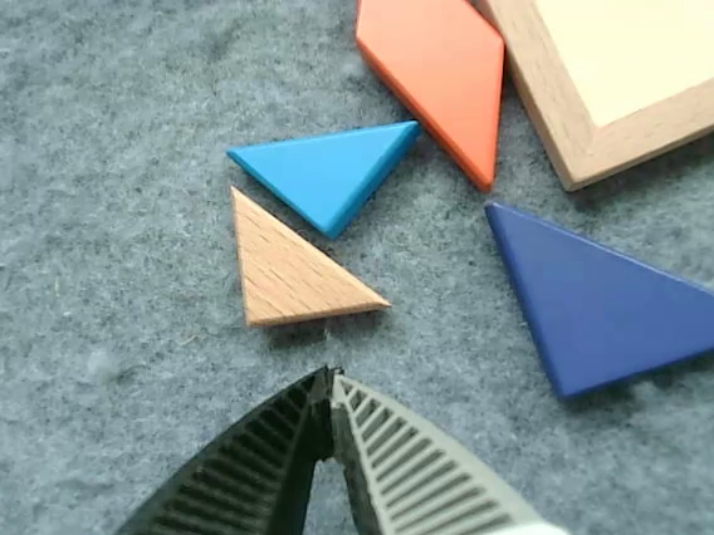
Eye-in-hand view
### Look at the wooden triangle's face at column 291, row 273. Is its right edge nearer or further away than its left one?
nearer

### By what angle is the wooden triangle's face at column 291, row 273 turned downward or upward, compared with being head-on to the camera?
8° up

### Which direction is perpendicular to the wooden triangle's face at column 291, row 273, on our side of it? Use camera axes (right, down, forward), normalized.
(-0.15, -0.14, -0.98)

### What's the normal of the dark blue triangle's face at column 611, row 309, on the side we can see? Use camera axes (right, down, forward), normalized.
(-0.16, -0.15, -0.97)

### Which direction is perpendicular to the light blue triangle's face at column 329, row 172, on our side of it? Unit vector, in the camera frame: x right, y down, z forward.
(-0.18, -0.15, -0.97)

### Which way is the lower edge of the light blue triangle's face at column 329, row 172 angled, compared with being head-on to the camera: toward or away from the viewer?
toward

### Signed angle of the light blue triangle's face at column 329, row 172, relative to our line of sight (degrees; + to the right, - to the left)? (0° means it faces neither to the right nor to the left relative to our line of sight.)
-14

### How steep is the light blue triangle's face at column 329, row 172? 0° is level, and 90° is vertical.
1°

